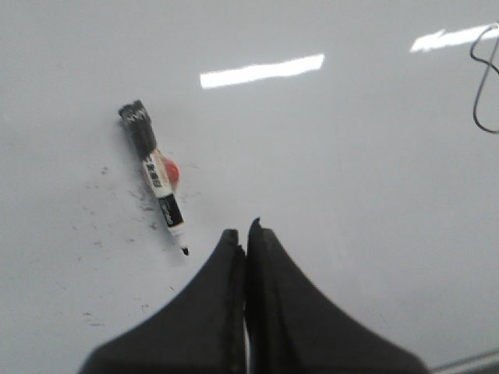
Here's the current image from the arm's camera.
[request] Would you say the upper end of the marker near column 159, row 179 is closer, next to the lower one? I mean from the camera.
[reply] yes
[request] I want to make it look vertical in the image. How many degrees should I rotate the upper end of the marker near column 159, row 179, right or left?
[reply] turn it 20° right
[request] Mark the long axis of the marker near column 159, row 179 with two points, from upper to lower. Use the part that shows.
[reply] column 130, row 102 and column 186, row 255
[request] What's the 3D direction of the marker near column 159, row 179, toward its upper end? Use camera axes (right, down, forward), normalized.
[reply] (-0.28, -0.92, -0.28)
